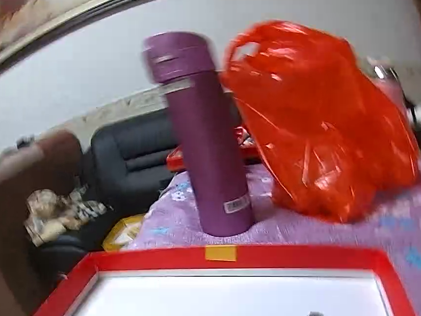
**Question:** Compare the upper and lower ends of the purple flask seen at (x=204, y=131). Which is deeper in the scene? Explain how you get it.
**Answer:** Ends: lower (x=230, y=236); upper (x=170, y=30)
Axis, upper to lower (right, down, forward): [0.23, 0.95, 0.22]
Result: lower

